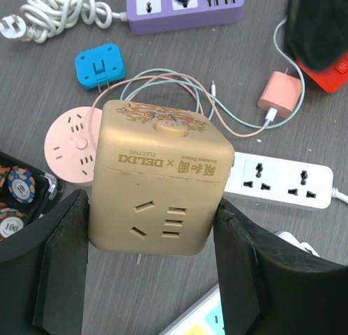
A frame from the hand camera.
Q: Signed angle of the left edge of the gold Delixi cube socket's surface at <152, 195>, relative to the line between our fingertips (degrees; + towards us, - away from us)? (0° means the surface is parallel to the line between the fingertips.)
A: 7
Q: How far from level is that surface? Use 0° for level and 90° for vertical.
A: 42°
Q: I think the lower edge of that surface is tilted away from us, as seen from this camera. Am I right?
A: yes
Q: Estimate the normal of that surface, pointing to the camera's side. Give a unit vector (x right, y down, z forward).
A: x=0.17, y=0.44, z=-0.88
